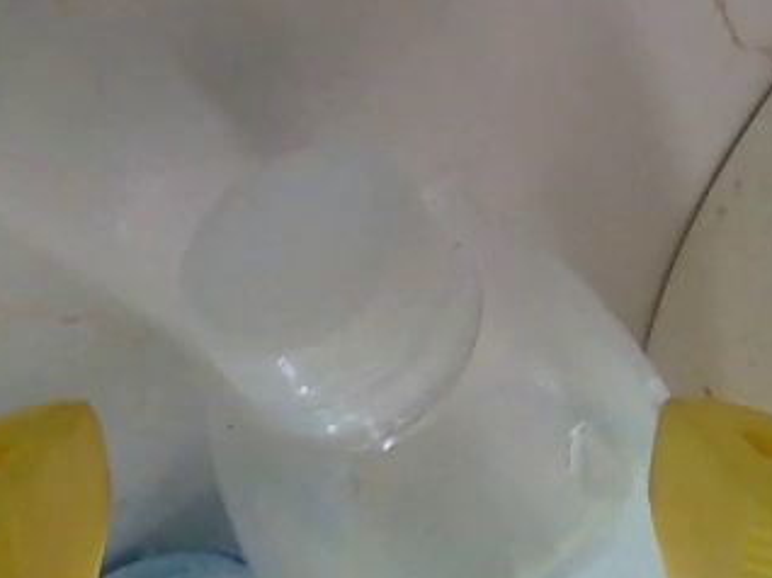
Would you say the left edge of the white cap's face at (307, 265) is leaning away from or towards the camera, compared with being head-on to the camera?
Towards.
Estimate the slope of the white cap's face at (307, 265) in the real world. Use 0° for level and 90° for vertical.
2°.
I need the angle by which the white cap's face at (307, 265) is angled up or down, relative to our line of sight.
41° down.
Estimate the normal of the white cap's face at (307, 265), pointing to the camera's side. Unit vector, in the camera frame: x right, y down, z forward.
(0.45, 0.62, -0.64)
